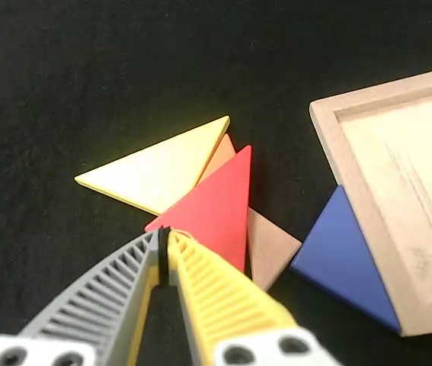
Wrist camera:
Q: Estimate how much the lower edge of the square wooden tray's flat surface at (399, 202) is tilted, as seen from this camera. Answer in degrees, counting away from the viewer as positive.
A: -24
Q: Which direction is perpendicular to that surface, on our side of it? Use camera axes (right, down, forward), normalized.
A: x=-0.04, y=-0.43, z=-0.90
